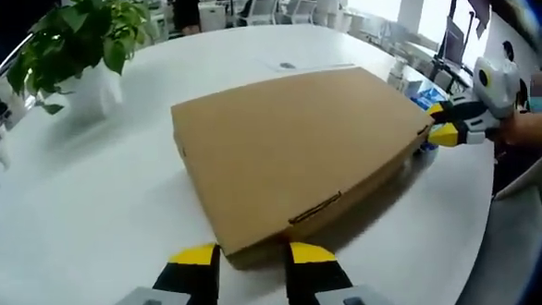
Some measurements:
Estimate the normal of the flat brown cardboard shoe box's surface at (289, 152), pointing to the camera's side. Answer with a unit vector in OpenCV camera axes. [0.06, -0.67, -0.74]
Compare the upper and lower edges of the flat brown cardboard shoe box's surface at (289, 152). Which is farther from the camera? Upper
